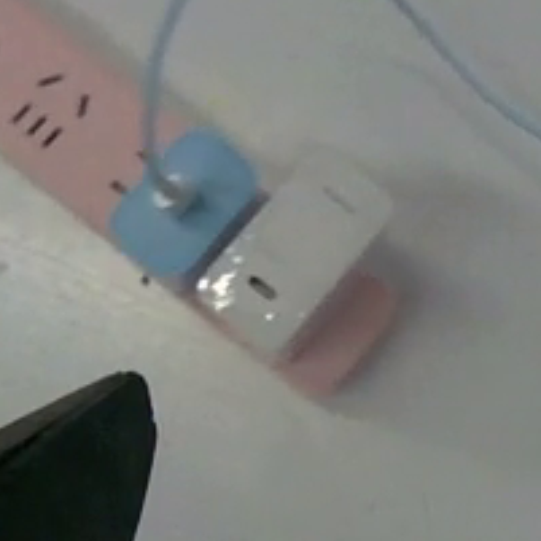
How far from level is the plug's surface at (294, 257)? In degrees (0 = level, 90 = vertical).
0 deg.

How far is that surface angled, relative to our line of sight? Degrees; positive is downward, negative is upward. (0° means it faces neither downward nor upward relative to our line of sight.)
-11

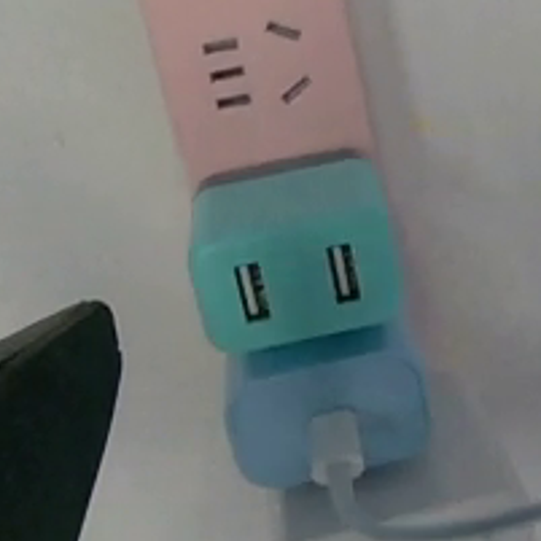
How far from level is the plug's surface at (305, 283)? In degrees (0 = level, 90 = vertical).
2 deg.

